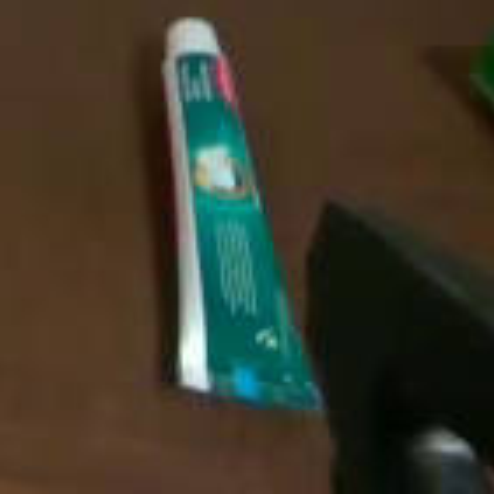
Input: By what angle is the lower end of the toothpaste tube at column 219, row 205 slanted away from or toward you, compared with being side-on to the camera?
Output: 41° toward
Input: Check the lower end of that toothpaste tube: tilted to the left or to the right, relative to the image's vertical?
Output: right
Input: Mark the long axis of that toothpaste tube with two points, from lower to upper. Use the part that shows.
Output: column 255, row 408 and column 186, row 21
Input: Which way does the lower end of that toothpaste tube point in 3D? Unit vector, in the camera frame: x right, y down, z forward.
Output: [0.10, 0.78, -0.62]
